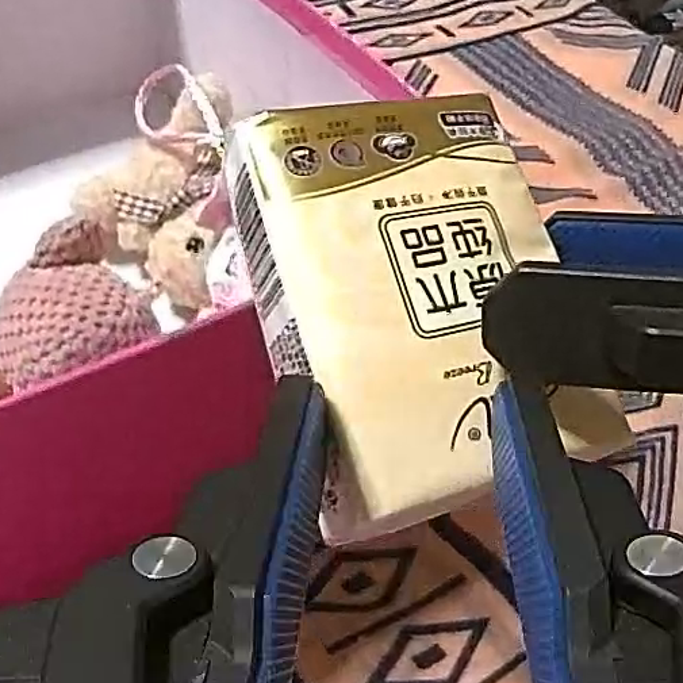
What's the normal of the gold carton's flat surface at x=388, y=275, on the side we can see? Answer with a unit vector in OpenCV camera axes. (0.23, -0.30, -0.93)
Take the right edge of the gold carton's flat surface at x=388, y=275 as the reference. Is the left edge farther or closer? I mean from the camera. closer
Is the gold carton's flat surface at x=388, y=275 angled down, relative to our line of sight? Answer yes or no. no
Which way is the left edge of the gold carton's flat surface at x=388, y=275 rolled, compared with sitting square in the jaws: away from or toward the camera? toward the camera
